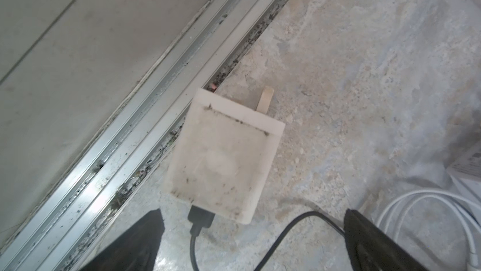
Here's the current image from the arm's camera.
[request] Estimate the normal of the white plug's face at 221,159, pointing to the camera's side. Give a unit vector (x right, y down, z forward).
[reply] [-0.01, 0.12, -0.99]
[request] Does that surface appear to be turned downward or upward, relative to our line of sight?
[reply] down
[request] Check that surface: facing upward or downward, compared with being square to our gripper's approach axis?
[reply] up
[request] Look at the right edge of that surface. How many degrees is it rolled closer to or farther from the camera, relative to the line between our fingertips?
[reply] 2° farther
